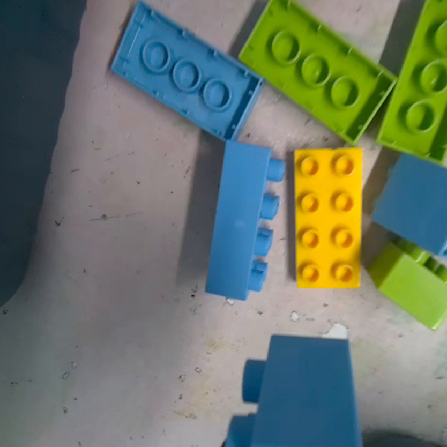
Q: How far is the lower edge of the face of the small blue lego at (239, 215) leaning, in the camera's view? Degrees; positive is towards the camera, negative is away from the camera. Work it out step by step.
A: Normal (right, down, forward): x=-0.31, y=0.13, z=-0.94
Result: -7
